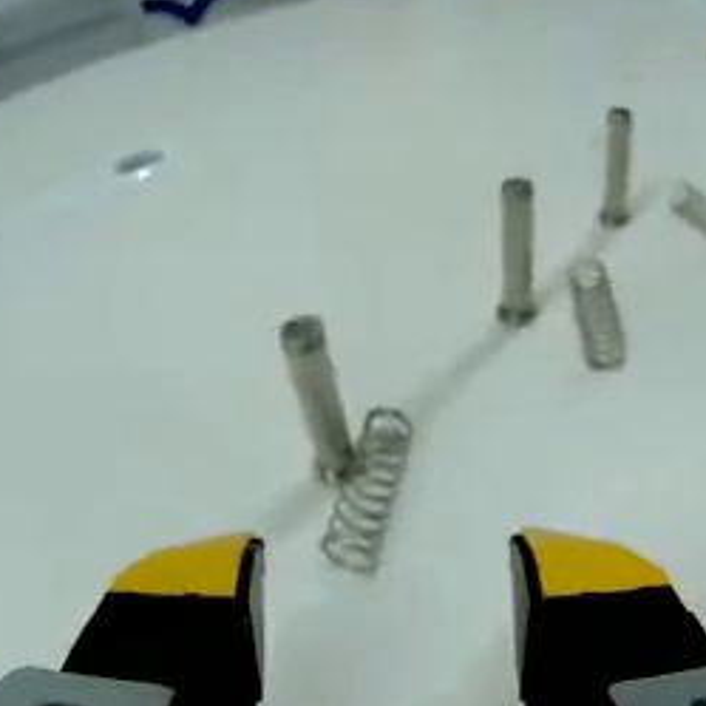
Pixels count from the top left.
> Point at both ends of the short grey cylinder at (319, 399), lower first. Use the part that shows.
(342, 481) and (297, 316)
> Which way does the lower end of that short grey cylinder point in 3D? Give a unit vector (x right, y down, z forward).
[0.15, 0.75, 0.64]
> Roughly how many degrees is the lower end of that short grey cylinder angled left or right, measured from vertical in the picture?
15° right
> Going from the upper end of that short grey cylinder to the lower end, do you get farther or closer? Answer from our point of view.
Farther
